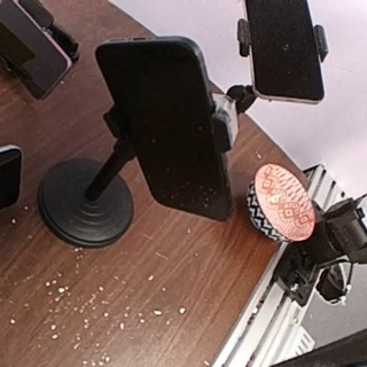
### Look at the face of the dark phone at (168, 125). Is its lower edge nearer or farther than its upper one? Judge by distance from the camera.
farther

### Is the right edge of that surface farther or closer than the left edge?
closer

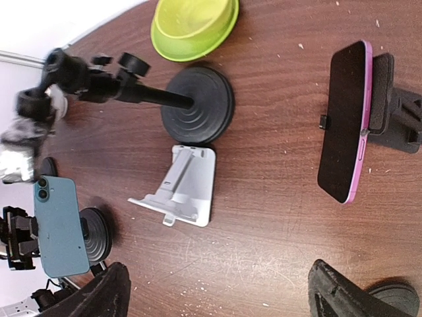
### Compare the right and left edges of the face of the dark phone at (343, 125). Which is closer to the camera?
the right edge

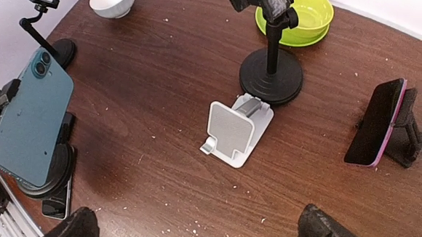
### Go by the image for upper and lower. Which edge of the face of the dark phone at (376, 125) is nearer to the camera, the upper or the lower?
the lower edge

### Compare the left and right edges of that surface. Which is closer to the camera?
the right edge

